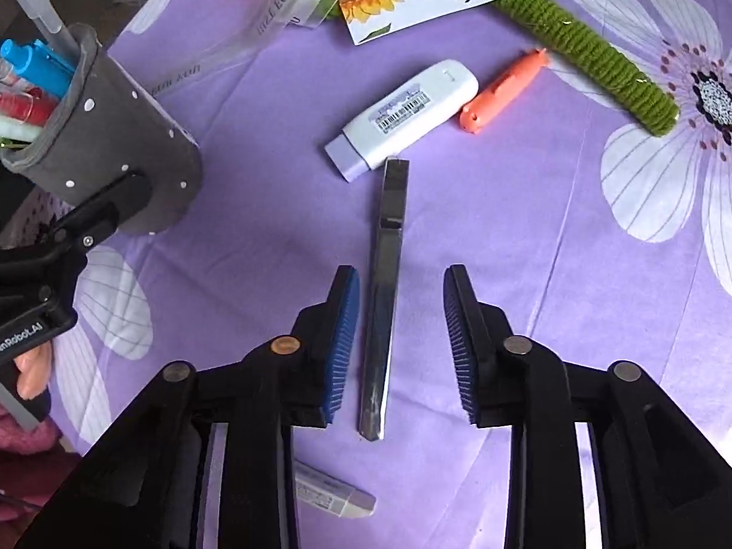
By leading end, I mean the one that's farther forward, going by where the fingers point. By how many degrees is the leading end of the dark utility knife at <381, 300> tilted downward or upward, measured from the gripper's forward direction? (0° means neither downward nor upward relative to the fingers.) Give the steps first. Ends: upper <396, 158>; lower <368, 440>
Axis, lower to upper (right, down, forward): (0.11, -0.99, 0.08)
Fingers: (0.09, -0.49, 0.87)
Result: 55 degrees upward
